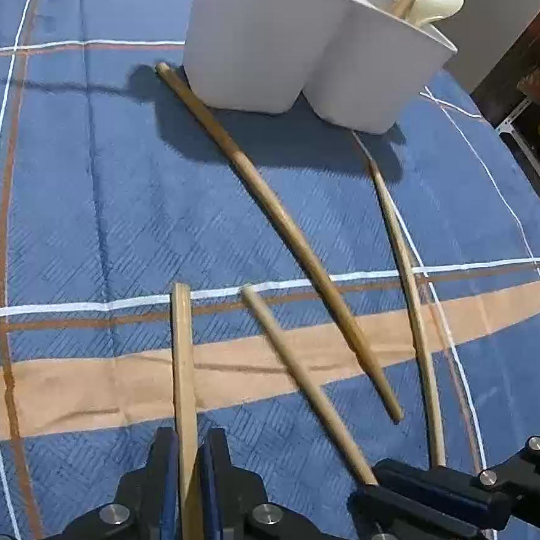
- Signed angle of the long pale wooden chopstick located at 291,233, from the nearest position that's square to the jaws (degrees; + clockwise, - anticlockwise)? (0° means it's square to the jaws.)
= -31
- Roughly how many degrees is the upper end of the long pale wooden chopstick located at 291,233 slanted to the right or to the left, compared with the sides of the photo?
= 34 degrees left
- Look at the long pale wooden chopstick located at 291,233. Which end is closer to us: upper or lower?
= lower
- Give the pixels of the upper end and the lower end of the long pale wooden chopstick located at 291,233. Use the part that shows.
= 158,63 and 398,422
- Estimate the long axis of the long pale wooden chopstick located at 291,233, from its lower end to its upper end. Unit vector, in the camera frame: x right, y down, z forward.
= (-0.51, -0.83, 0.23)
